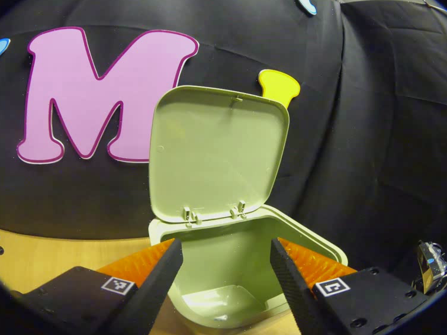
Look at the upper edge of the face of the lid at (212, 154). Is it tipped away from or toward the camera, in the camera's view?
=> Toward
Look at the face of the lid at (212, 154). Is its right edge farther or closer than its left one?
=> Farther
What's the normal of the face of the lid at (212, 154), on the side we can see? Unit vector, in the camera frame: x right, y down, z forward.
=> [0.46, 0.37, -0.81]
